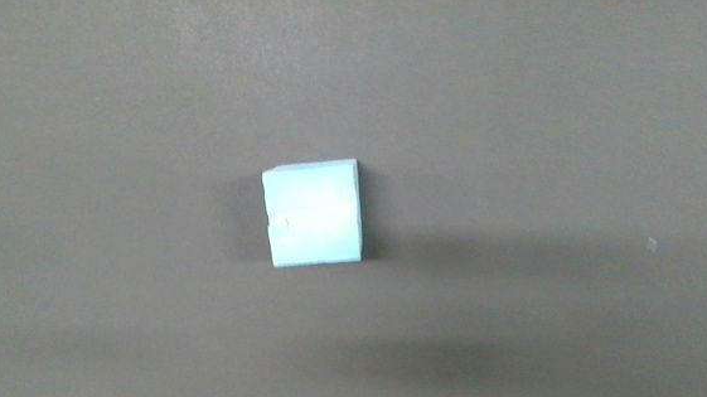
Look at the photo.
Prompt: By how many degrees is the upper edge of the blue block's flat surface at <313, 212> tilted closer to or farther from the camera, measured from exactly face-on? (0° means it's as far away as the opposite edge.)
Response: closer to the camera by 8°

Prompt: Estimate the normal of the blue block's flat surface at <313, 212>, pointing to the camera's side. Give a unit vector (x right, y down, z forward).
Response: [-0.02, 0.10, -0.99]

